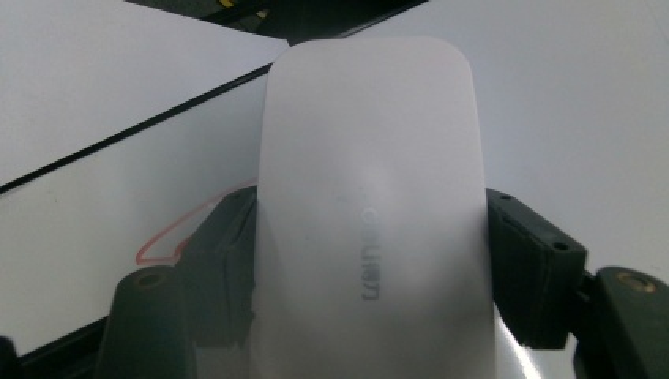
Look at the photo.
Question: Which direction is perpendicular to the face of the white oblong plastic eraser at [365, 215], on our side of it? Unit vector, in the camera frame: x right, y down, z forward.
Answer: x=-0.07, y=-0.20, z=-0.98

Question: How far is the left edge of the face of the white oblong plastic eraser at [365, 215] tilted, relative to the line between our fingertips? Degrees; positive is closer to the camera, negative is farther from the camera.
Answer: -4

